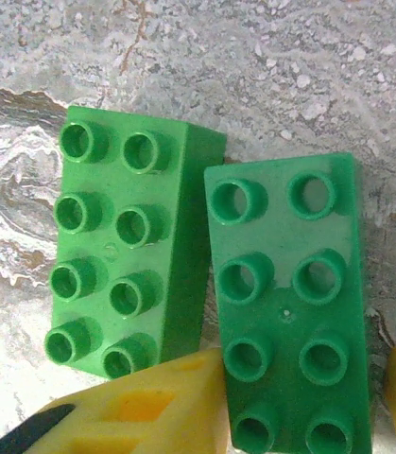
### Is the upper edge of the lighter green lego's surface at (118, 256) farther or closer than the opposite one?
Closer.

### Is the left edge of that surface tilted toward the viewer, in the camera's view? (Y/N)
N

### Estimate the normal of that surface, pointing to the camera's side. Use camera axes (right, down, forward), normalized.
(-0.48, 0.11, -0.87)

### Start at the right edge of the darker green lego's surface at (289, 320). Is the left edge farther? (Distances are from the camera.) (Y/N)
Y

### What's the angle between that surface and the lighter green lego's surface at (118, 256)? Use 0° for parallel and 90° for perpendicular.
2°.

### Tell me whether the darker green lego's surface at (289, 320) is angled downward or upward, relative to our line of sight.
Downward.

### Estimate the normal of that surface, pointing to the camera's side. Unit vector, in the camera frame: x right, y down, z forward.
(-0.45, 0.12, -0.89)

